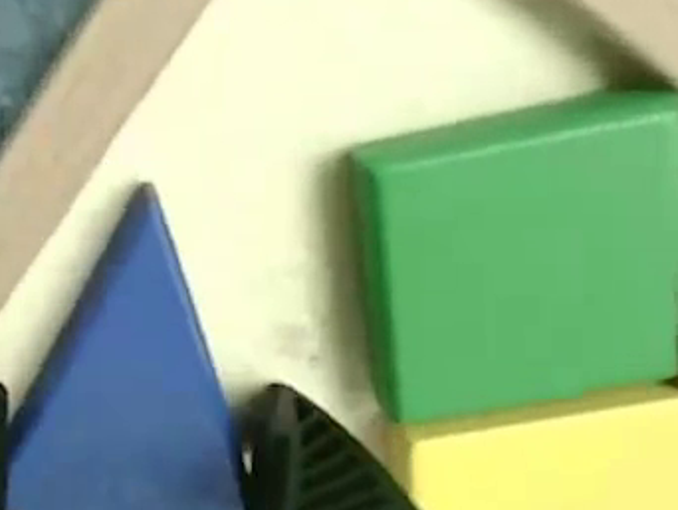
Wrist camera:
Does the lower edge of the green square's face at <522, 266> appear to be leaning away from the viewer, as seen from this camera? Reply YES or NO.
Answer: YES
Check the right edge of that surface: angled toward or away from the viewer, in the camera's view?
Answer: away
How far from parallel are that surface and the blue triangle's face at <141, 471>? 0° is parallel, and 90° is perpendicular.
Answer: 9°
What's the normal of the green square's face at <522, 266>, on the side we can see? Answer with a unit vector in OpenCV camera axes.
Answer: (0.26, 0.40, -0.88)
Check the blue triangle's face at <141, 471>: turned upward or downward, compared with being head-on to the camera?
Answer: down
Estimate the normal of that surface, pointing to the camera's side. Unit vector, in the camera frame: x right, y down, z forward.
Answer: (0.25, 0.26, -0.93)
